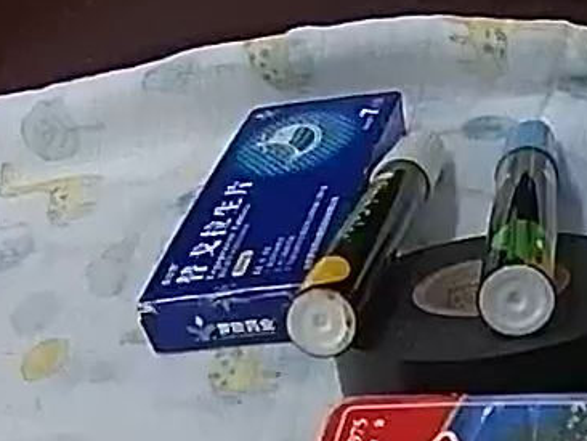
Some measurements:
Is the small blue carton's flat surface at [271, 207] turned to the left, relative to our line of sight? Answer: yes
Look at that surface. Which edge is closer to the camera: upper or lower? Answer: lower
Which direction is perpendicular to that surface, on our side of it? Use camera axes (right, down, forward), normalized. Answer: x=-0.25, y=-0.82, z=-0.51
